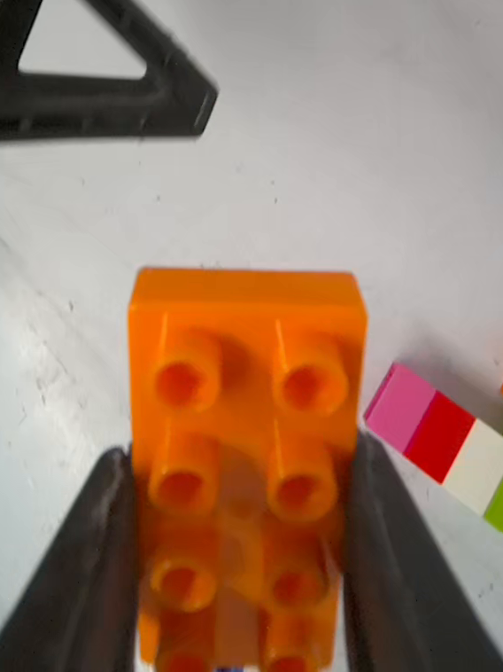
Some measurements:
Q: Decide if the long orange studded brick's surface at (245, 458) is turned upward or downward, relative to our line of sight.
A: Down.
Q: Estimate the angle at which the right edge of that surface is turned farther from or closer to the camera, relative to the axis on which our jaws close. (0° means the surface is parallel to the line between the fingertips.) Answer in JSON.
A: {"direction": "farther", "degrees": 1}
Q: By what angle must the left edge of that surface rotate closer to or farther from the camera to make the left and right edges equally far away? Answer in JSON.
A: {"turn": "farther", "degrees": 1}
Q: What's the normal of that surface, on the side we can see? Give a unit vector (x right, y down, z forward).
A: (0.02, 0.47, -0.88)
